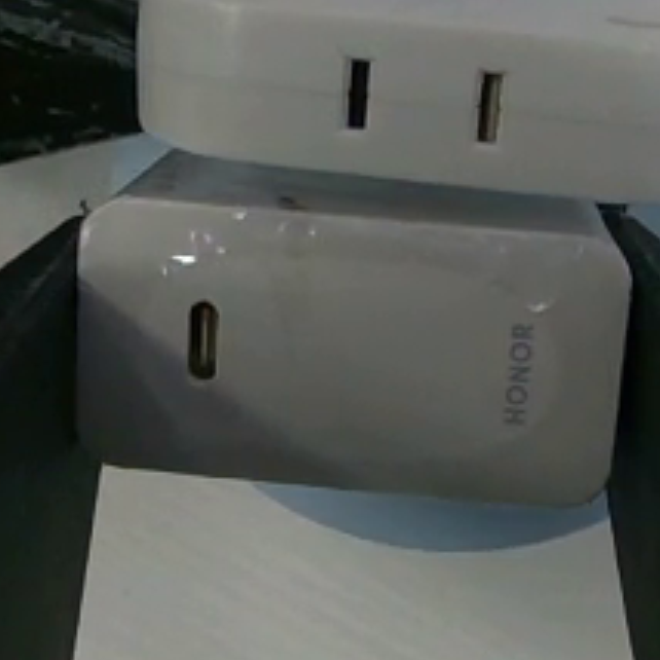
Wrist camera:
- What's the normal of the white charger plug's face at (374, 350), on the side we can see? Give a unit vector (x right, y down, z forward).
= (-0.11, 0.31, -0.94)
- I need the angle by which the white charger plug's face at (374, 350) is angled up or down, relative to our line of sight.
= 19° down
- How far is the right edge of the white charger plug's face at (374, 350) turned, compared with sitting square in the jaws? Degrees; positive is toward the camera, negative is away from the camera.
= 5
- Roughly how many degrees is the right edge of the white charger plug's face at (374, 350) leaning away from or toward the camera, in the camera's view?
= 4° toward
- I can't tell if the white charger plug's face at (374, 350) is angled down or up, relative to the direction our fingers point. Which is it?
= up
